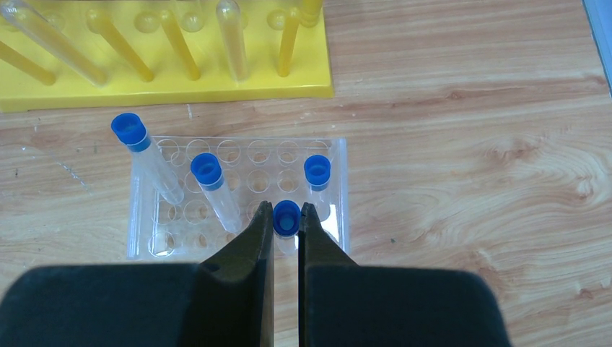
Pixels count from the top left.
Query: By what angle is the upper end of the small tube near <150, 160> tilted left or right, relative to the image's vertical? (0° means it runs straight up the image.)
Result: Left by 35°
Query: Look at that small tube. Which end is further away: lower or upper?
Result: The lower end
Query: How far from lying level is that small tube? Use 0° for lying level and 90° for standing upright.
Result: 71°
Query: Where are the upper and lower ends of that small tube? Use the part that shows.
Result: <119, 115> and <180, 202>
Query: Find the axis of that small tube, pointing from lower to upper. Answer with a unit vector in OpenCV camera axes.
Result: (0.09, -0.46, -0.88)
